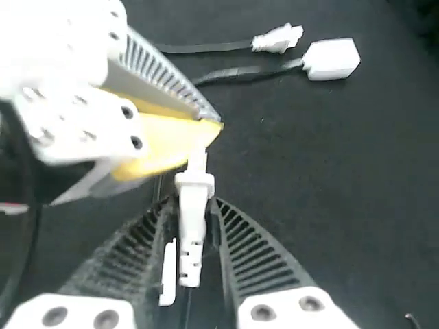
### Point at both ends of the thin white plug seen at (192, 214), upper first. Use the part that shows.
(196, 148) and (188, 286)

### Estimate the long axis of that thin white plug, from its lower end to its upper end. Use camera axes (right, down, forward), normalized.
(0.04, -0.97, 0.23)

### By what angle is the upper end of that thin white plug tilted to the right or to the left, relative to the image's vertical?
3 degrees to the right

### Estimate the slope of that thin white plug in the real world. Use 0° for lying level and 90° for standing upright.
10 degrees

